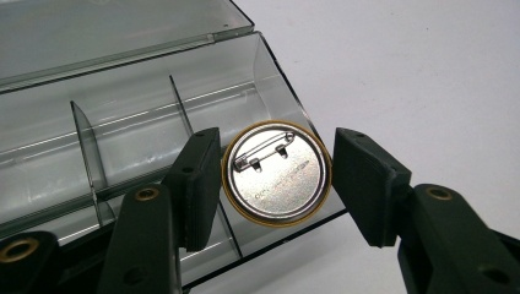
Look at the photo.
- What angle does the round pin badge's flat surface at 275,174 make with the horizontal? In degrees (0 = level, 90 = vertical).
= 14 deg
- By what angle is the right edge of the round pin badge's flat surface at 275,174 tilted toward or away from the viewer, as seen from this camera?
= Away by 8 deg
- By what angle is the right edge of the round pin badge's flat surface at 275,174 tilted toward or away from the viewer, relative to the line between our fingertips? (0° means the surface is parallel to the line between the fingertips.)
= Away by 4 deg
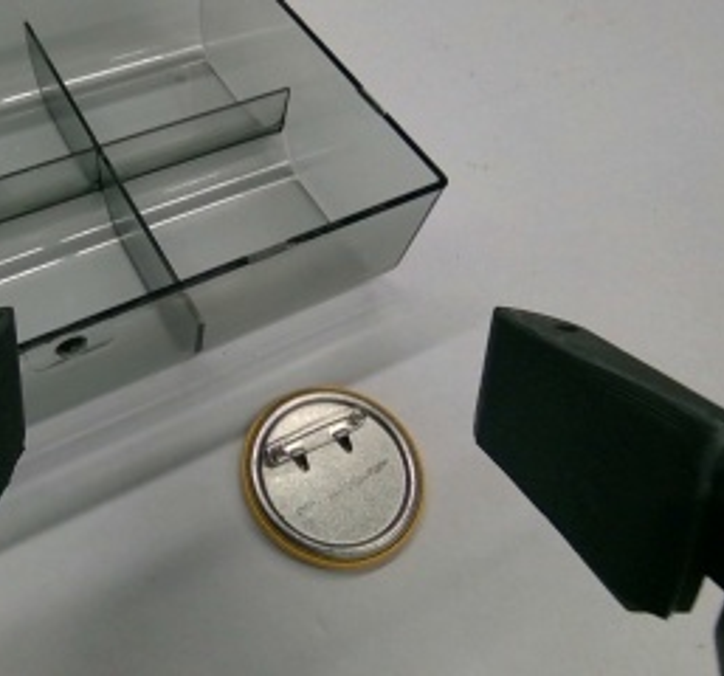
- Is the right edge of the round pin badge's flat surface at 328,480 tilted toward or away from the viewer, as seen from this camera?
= Away
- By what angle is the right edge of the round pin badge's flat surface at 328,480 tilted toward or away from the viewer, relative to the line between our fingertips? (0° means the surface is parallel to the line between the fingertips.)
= Away by 5 deg
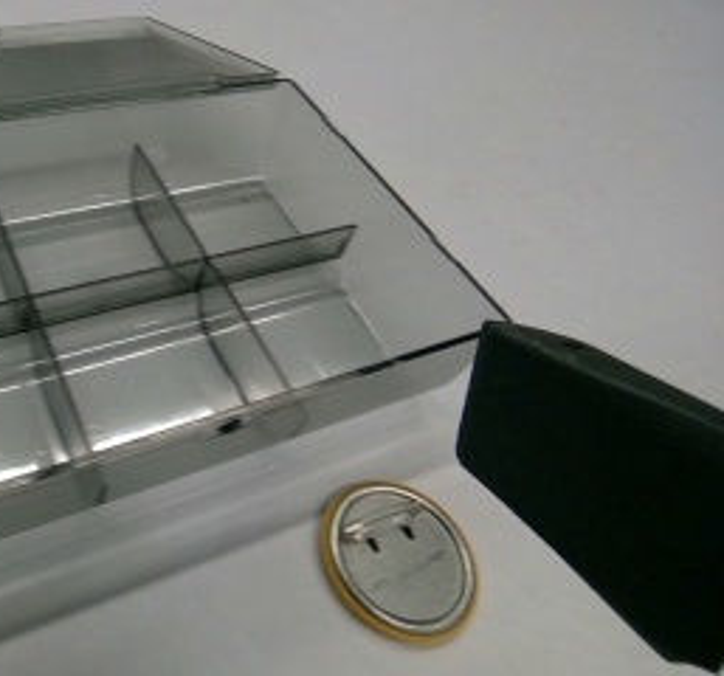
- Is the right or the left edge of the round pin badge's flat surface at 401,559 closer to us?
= Left
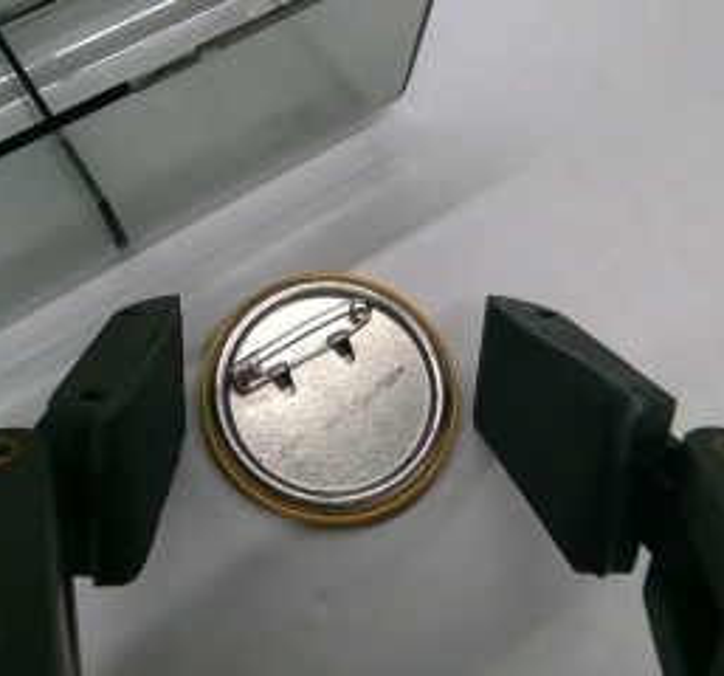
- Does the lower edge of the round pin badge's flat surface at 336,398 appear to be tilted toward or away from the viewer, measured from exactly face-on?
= Toward
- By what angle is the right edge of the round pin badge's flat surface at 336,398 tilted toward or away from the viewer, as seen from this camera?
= Away by 6 deg
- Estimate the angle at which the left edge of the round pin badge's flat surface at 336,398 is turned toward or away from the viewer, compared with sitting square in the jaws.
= Toward by 2 deg
